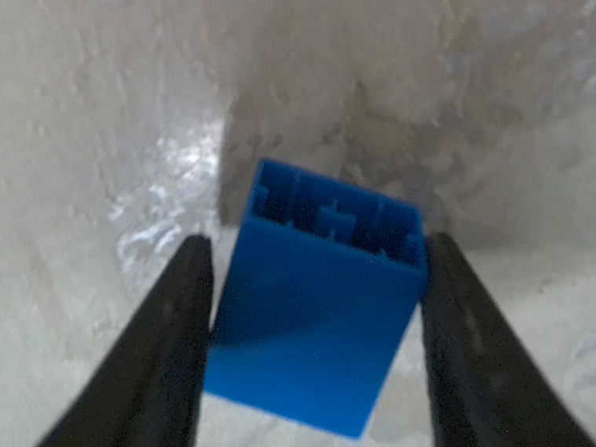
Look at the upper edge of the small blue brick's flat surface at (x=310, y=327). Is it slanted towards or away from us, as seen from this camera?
Towards.
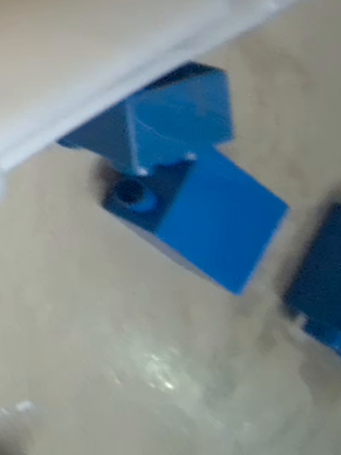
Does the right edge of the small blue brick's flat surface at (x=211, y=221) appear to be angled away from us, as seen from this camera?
Yes.
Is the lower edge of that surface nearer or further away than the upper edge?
Further away.
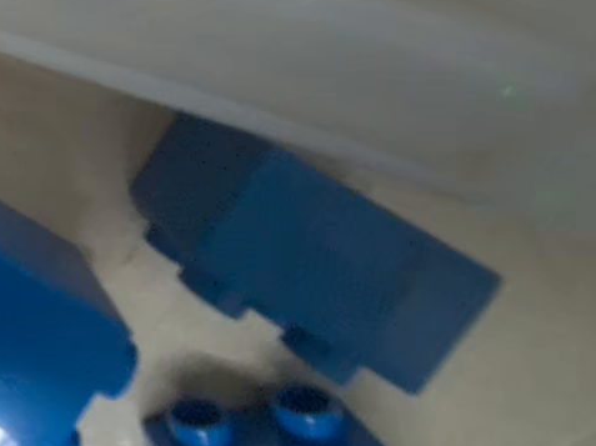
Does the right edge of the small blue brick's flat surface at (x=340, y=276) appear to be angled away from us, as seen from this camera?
Yes.
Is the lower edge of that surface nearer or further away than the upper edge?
Further away.
